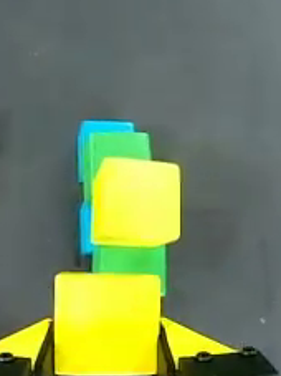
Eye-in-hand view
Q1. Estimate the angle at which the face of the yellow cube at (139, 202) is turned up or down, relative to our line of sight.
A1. 11° up

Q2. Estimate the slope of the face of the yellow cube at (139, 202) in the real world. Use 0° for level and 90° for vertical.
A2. 3°

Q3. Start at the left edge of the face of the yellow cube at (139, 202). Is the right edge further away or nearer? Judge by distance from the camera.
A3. further away

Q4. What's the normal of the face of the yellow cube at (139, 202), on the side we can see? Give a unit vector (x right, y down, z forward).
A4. (0.21, -0.22, -0.95)

